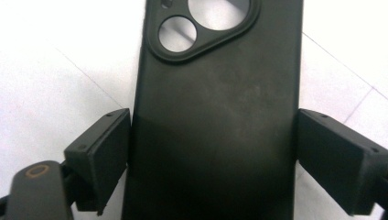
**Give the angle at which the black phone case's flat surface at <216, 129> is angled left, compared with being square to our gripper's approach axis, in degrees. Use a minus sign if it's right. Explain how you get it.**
Normal (right, down, forward): (-0.03, -0.06, -1.00)
Fingers: (-0.01, -0.31, 0.95)
Result: 3

